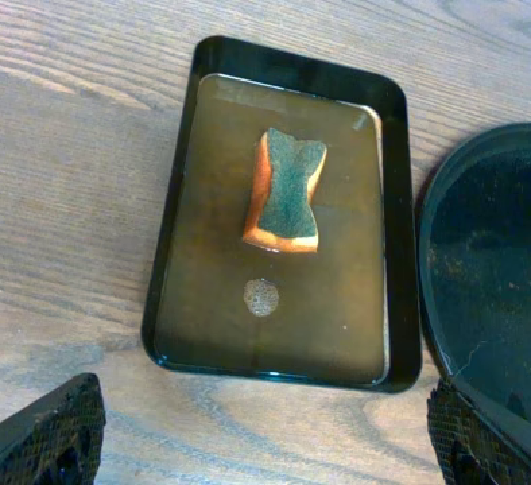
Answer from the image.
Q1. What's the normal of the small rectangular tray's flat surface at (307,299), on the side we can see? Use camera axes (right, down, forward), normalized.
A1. x=0.23, y=-0.36, z=-0.90

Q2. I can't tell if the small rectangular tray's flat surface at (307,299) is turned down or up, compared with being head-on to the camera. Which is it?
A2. Up.

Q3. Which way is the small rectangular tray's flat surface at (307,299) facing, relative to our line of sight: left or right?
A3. Right.

